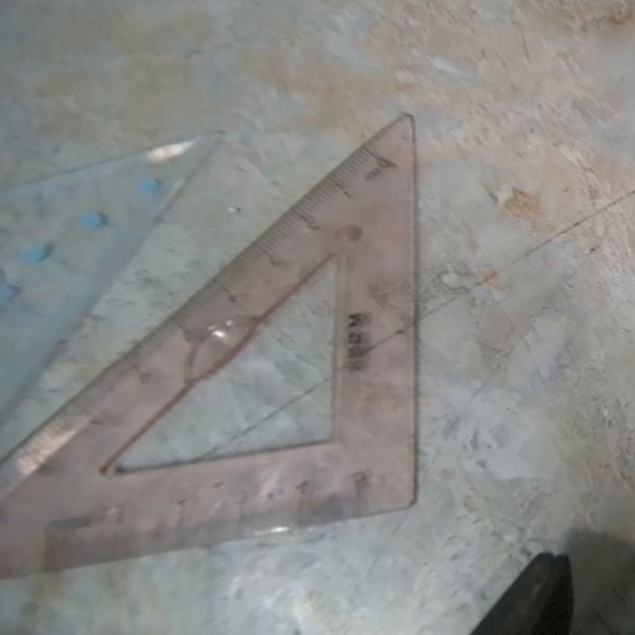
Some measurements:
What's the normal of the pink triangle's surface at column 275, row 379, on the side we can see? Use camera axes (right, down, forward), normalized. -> (-0.45, -0.25, -0.86)
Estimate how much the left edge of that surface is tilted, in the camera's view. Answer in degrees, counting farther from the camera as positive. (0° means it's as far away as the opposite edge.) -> 30
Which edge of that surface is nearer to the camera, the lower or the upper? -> lower
